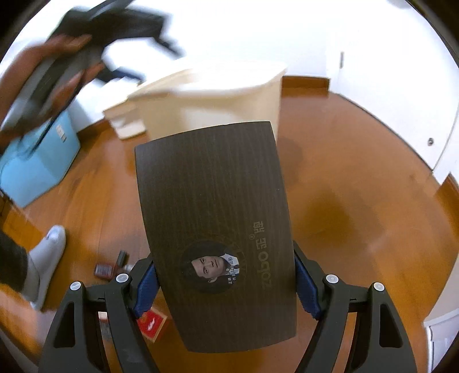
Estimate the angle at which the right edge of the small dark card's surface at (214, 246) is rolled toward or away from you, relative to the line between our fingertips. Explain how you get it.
Normal (right, down, forward): (0.08, -0.10, -0.99)
Line between the fingertips: (1.00, 0.00, 0.01)
Result: away from me by 4 degrees
